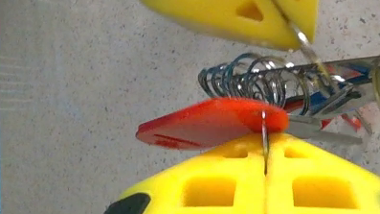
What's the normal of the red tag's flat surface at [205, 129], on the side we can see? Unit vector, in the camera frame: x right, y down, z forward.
[-0.11, 0.92, -0.37]

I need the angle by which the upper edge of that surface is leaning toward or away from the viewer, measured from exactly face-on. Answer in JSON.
{"direction": "toward", "degrees": 71}

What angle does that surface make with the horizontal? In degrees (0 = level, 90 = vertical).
72°.

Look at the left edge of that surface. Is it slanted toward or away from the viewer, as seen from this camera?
Away.

